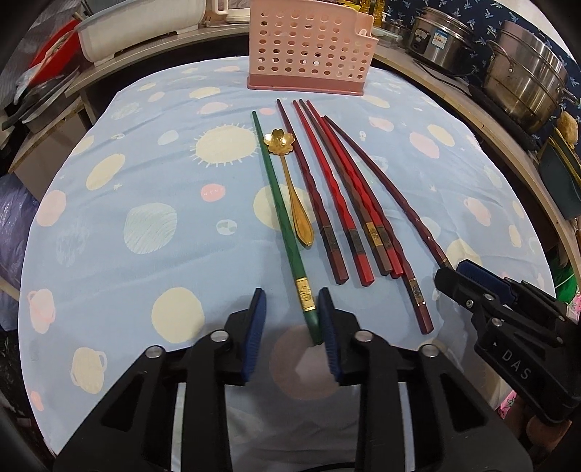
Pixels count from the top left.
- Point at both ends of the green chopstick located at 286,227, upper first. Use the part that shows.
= 253,111 and 319,344
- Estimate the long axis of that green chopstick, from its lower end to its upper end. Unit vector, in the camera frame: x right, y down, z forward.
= (-0.24, -0.85, 0.48)
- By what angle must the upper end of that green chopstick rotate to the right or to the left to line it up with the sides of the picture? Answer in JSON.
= {"turn": "right", "degrees": 16}
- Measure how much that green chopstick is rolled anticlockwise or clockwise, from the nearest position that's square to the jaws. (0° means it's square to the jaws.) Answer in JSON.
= {"direction": "anticlockwise", "degrees": 19}
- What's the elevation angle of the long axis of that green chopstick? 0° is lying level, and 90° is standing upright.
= 0°
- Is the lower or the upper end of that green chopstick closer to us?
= Lower
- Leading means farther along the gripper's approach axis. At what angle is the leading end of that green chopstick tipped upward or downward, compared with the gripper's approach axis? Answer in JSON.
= {"direction": "up", "degrees": 45}
